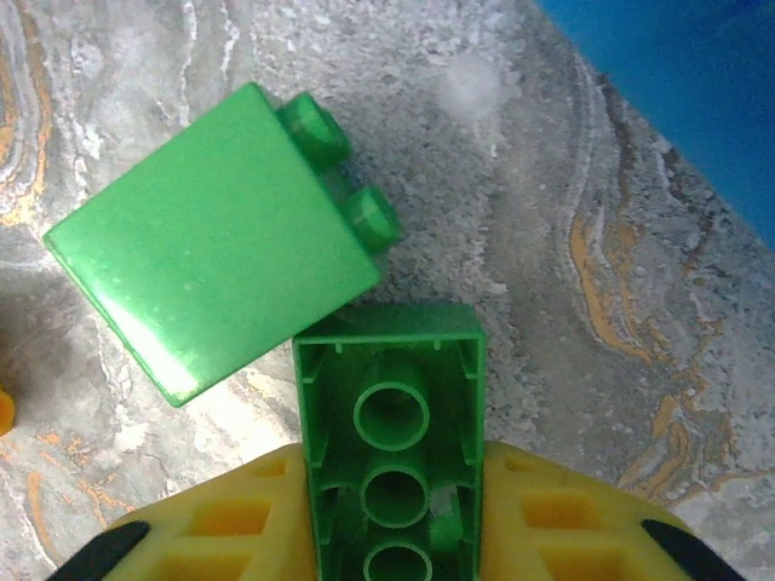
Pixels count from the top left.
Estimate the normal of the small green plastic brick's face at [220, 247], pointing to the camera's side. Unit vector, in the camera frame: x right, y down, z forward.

(-0.04, 0.21, -0.98)

